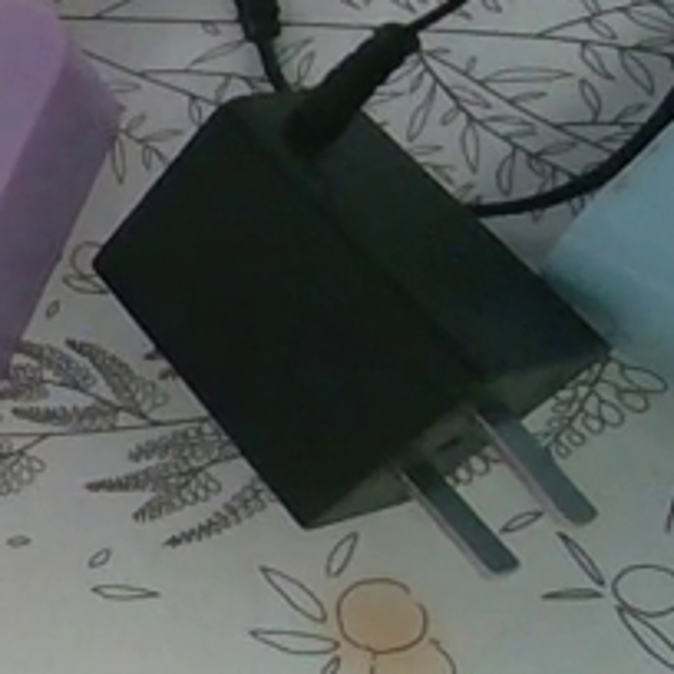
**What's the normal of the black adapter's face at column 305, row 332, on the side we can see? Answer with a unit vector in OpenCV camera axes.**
[-0.53, 0.10, -0.85]

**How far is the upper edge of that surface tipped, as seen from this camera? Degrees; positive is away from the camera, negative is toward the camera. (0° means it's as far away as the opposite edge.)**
-6

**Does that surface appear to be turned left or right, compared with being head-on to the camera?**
Left

